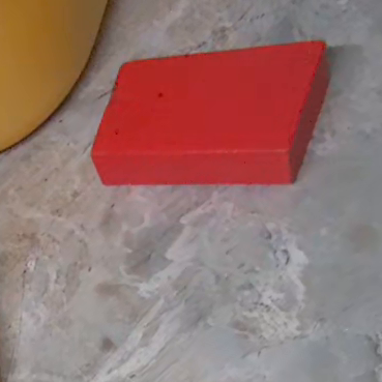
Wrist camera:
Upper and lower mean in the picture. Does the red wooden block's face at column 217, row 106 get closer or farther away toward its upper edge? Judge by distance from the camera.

farther away

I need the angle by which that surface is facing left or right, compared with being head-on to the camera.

16° left

